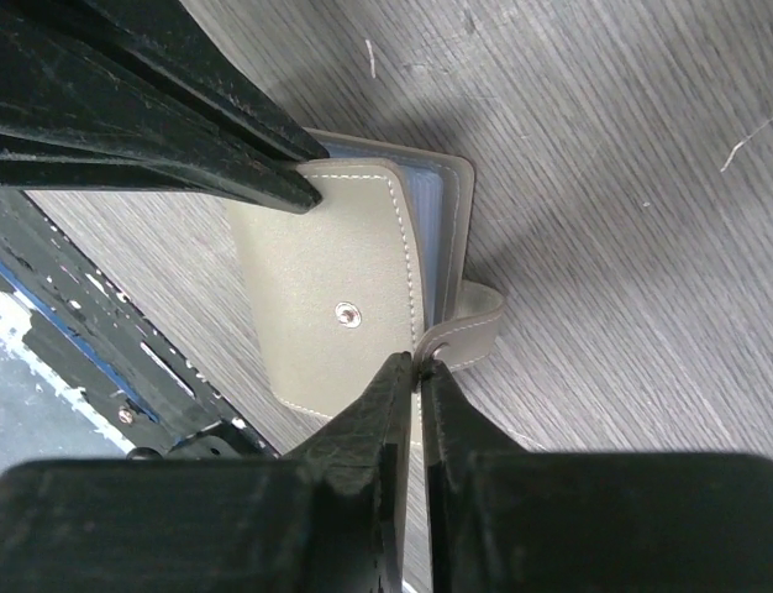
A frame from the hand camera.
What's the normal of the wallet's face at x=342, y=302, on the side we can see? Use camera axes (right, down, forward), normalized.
[-0.46, 0.54, -0.70]

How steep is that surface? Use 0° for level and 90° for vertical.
4 degrees

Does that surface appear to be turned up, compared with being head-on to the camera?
No

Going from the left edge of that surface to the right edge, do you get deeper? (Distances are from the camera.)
No

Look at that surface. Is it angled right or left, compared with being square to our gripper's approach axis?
Left

